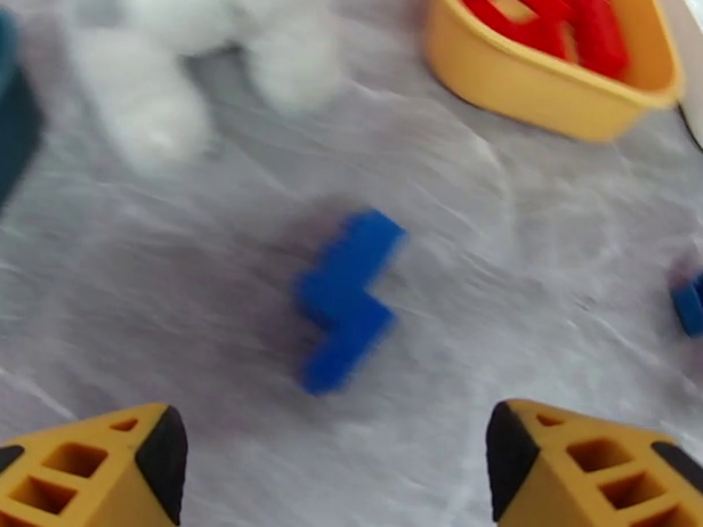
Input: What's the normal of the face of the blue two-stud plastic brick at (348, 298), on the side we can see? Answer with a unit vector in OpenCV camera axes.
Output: [0.13, -0.29, -0.95]
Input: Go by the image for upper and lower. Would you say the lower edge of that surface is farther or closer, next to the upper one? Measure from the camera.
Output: closer
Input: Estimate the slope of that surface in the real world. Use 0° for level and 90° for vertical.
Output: 0°
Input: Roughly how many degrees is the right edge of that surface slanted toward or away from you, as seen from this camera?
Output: away from me by 7°
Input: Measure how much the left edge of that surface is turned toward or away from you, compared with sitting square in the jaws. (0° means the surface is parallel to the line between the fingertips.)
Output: toward me by 5°
